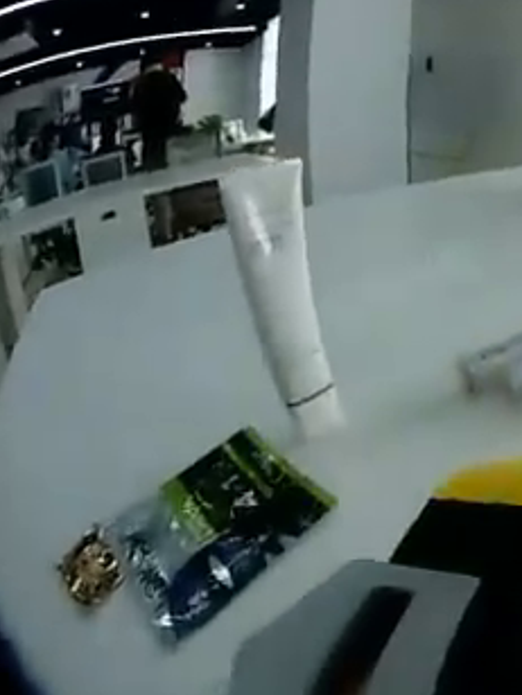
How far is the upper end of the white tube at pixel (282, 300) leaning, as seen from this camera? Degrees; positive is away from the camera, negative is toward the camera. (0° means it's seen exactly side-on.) -20
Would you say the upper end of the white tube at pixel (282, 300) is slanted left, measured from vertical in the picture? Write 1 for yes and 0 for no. 1
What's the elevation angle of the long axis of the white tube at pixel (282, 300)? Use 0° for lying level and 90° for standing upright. 88°
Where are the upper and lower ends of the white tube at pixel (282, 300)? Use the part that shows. (262, 164) and (322, 432)
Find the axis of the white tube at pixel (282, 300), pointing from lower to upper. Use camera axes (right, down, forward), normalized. (-0.26, -0.89, -0.38)
